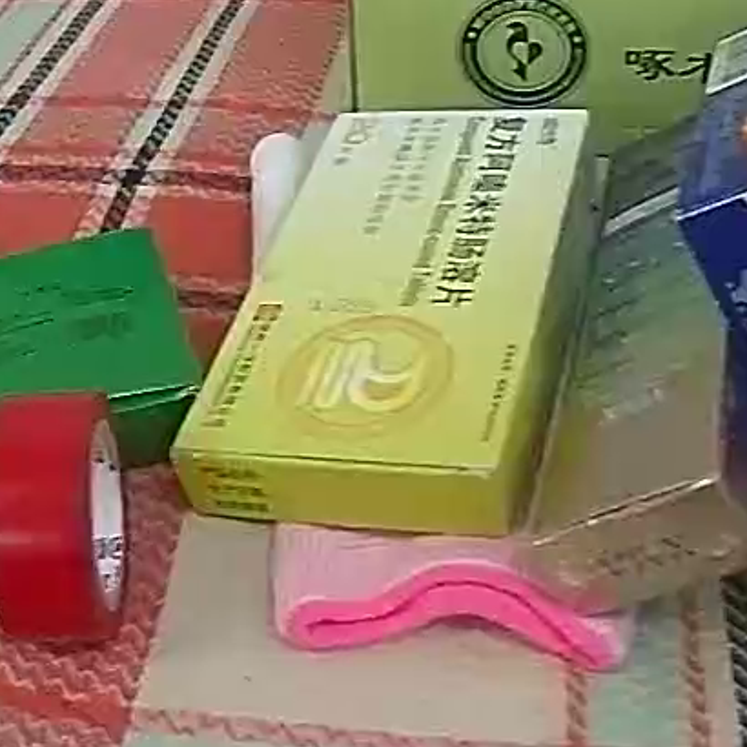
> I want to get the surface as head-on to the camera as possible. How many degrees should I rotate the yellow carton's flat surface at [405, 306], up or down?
turn it 49 degrees down
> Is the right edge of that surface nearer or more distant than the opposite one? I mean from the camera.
nearer
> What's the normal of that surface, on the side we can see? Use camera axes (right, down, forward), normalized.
[-0.18, -0.72, -0.67]
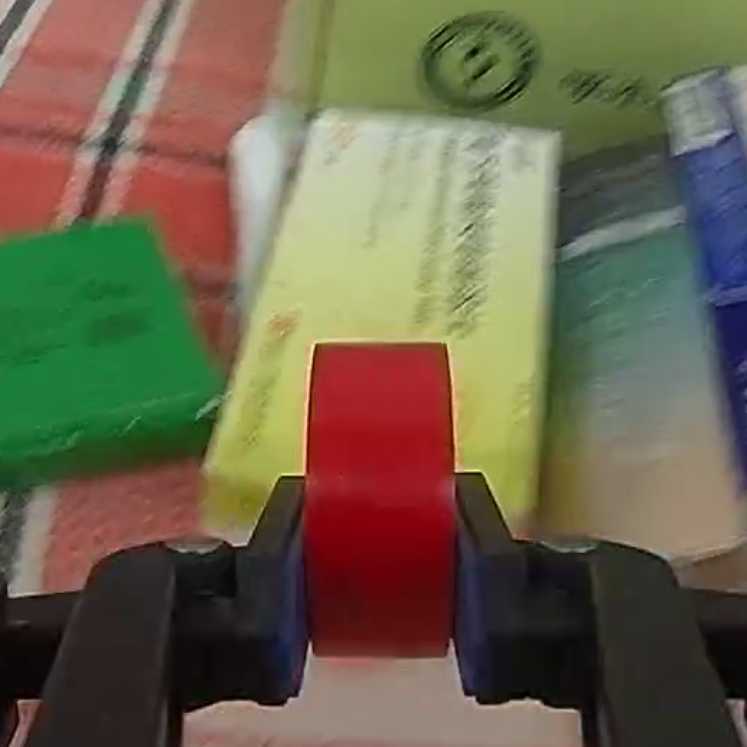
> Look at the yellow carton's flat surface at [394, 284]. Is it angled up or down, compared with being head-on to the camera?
up
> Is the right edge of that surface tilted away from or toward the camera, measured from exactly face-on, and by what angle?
3 degrees away from the camera
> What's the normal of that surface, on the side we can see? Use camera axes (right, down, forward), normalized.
[0.02, -0.60, -0.80]
